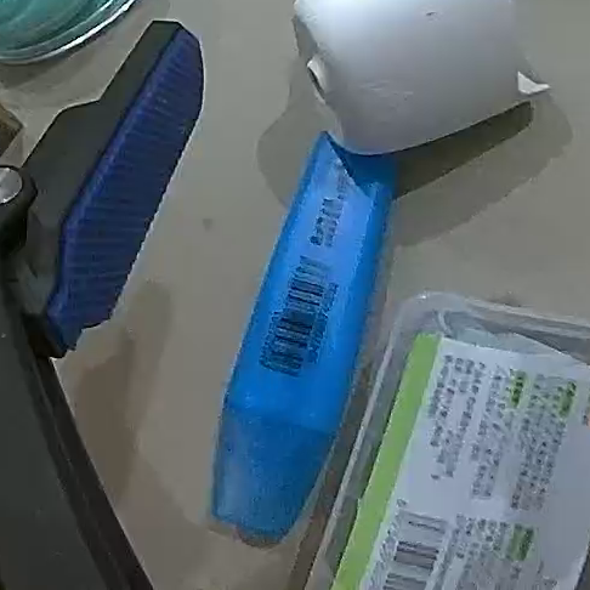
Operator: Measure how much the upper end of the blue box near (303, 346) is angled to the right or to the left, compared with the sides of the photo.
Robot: to the right by 17 degrees
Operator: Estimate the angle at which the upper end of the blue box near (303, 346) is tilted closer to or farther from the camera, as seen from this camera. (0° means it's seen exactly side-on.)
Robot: farther from the camera by 2 degrees
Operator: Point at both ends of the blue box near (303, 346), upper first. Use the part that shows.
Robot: (363, 144) and (243, 541)
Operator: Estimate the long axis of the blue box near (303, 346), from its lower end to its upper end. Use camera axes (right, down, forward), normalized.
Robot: [0.29, -0.95, 0.10]
